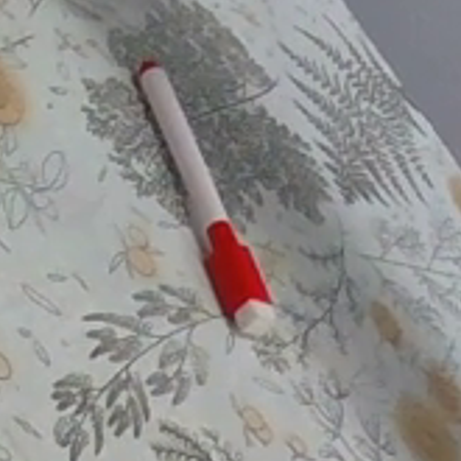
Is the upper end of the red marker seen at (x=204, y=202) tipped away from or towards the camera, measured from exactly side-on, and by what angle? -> Away from the camera by 36°.
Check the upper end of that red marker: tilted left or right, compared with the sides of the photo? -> Left.
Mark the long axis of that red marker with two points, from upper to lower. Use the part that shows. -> (x=146, y=61) and (x=259, y=333)
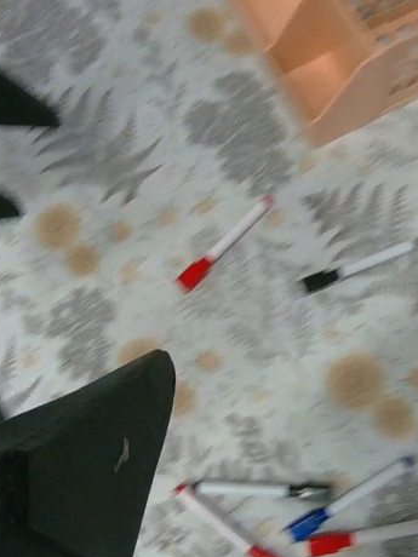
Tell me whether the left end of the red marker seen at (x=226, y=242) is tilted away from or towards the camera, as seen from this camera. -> Towards the camera.
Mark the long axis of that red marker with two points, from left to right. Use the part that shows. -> (x=181, y=287) and (x=271, y=197)
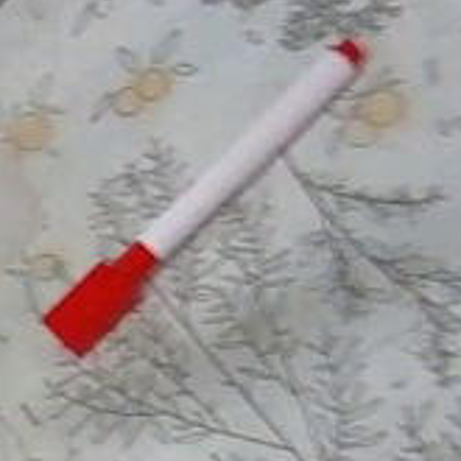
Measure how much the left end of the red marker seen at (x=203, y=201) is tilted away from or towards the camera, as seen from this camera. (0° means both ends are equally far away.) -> Towards the camera by 8°.
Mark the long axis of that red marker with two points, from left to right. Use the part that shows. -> (x=60, y=339) and (x=361, y=48)
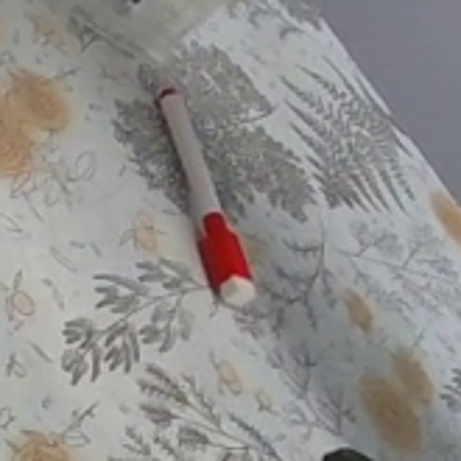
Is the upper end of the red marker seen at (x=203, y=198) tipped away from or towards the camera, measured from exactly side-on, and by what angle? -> Away from the camera by 37°.
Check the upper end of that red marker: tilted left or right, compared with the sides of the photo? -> Left.
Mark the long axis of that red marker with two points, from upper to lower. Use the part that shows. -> (x=167, y=88) and (x=239, y=307)
